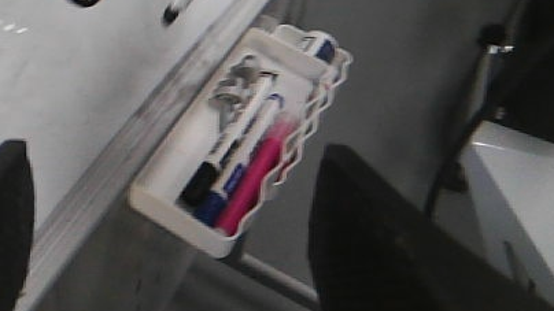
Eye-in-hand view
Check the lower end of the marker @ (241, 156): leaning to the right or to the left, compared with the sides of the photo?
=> Left
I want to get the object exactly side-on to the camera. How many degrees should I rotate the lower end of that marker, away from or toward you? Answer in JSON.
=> {"turn": "away", "degrees": 38}
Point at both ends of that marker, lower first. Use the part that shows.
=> (203, 221) and (278, 94)
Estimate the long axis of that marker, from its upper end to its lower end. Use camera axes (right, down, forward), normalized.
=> x=-0.38, y=0.68, z=-0.63
